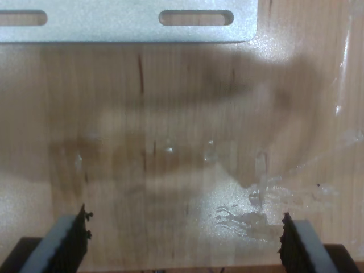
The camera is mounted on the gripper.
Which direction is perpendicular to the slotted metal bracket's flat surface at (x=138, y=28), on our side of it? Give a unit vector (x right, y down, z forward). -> (0.07, 0.25, -0.97)
